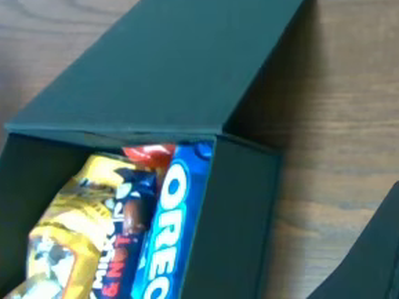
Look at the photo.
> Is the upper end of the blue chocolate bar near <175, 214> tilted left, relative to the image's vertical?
no
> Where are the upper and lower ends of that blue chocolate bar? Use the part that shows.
<195, 140> and <153, 298>
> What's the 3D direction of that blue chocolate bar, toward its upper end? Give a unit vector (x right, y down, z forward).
x=0.19, y=-0.96, z=0.21
